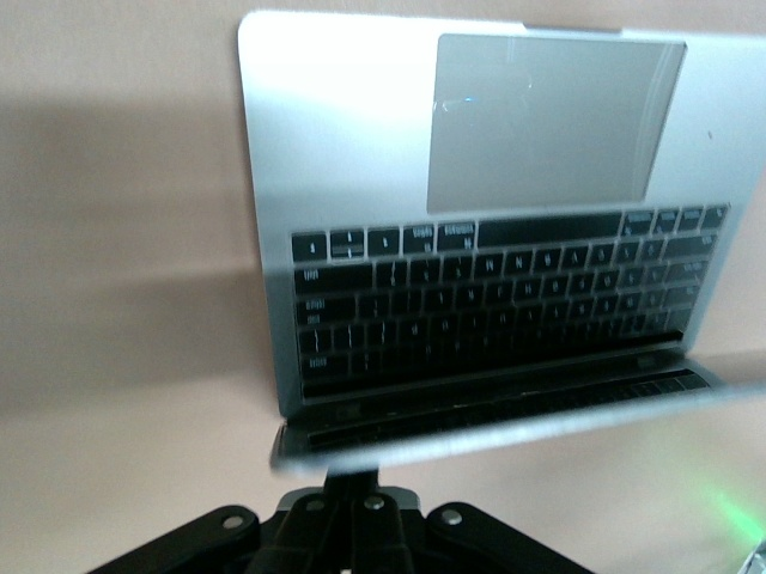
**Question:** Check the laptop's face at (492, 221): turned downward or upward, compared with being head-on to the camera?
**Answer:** Downward.

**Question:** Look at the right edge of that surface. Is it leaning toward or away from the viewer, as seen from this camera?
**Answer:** Away from the viewer.

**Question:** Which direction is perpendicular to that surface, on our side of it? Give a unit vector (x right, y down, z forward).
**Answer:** [0.26, 0.43, -0.87]

